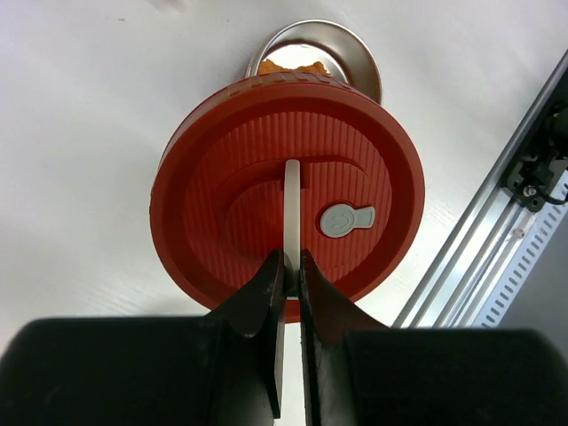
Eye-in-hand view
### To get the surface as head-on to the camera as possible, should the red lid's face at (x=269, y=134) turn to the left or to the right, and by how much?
turn it 9 degrees left

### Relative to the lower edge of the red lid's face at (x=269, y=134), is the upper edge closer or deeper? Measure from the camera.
closer

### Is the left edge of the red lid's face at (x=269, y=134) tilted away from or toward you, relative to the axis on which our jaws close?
toward

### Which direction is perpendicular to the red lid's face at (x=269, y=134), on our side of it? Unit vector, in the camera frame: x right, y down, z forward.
(0.19, 0.47, -0.86)

